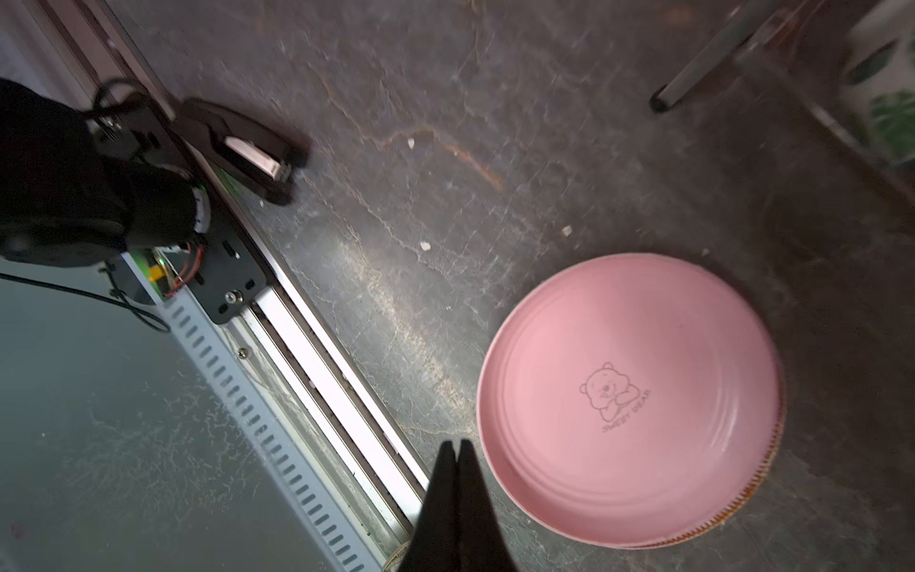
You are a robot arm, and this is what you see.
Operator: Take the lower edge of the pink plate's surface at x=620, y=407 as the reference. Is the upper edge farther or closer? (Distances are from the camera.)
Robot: Closer.
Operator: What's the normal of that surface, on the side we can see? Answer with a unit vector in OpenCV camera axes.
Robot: (-0.13, 0.12, -0.98)
